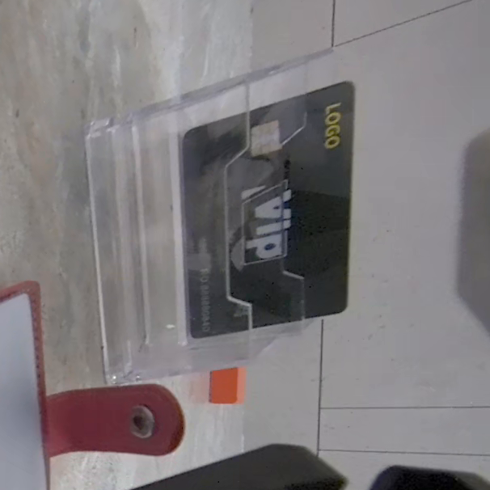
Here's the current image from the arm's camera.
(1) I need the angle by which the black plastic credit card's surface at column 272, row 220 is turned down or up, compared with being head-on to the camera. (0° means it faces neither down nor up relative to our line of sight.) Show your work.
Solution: Normal (right, down, forward): x=0.37, y=0.01, z=-0.93
Result: Up by 1°.
